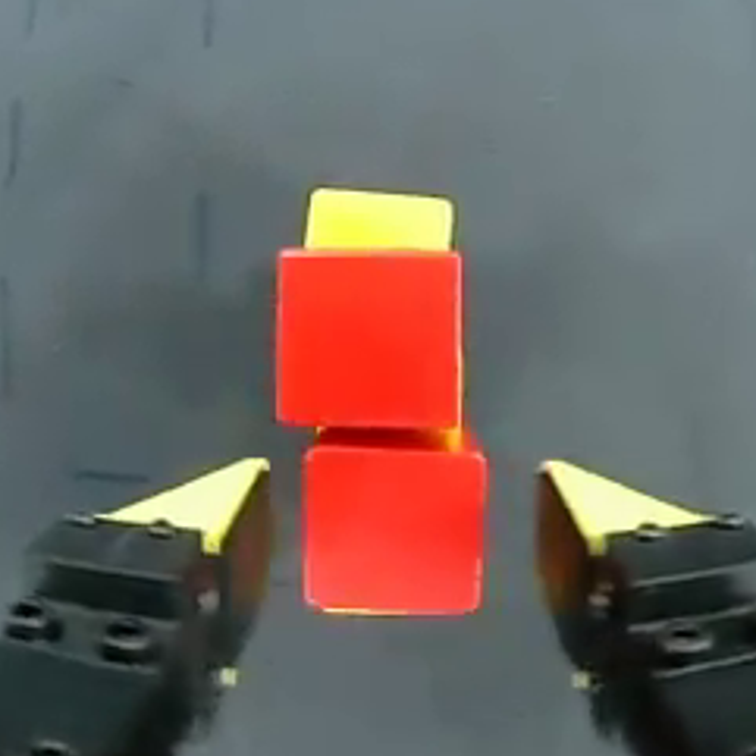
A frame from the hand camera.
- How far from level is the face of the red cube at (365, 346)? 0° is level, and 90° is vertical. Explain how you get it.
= Normal (right, down, forward): (-0.02, 0.05, -1.00)
Up: (-0.03, 0.08, -1.00)
Result: 2 degrees
